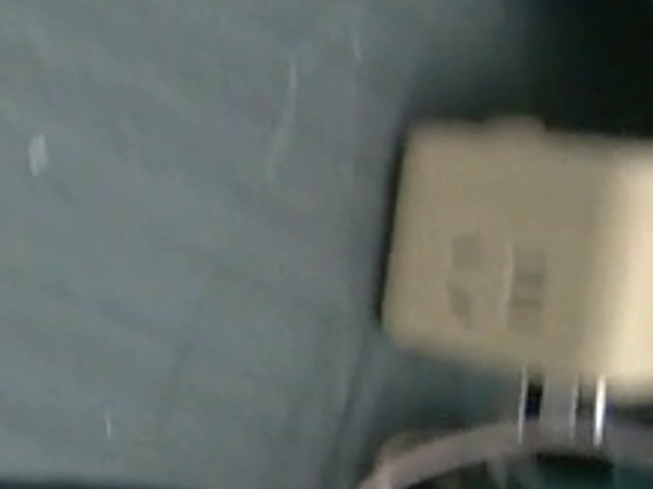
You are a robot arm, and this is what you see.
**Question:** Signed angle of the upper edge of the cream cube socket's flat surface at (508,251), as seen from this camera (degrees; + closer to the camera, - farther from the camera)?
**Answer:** 1

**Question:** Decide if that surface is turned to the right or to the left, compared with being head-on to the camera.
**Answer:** to the left

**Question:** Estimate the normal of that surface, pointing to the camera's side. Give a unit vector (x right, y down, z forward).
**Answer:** (-0.56, 0.01, -0.83)

